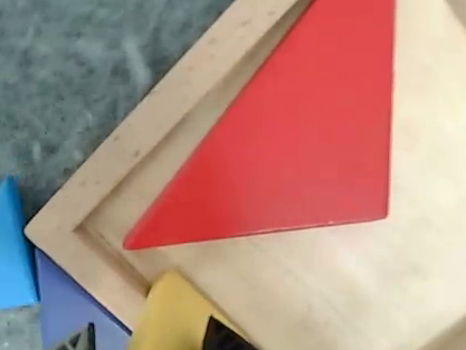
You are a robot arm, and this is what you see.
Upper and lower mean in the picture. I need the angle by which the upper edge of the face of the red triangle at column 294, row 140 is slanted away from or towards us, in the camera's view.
6° towards
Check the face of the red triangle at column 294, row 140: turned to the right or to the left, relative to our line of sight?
Right
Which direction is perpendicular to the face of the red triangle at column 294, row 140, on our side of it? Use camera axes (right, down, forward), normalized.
[0.13, 0.16, -0.98]
